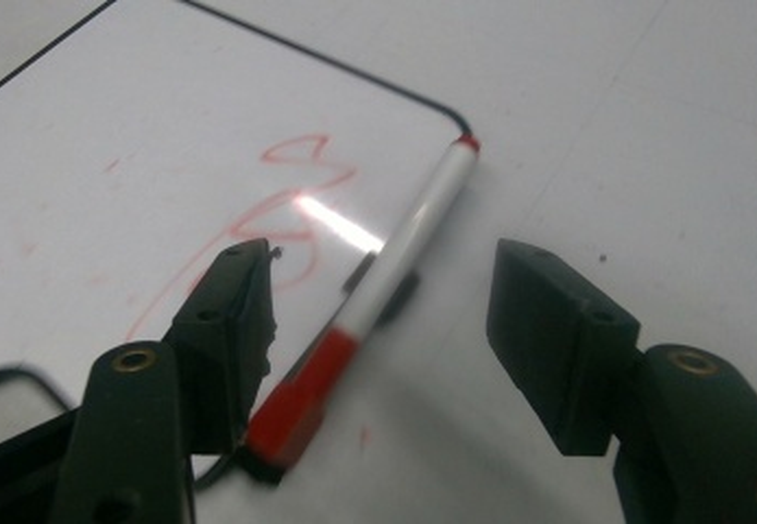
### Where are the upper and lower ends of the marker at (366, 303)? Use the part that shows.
(476, 138) and (252, 475)

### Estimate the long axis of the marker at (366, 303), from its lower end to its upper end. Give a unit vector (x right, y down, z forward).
[0.51, -0.76, 0.40]

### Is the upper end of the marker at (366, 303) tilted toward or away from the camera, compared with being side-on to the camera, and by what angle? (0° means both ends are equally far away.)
22 degrees away

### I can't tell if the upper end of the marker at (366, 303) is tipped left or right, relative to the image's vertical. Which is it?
right

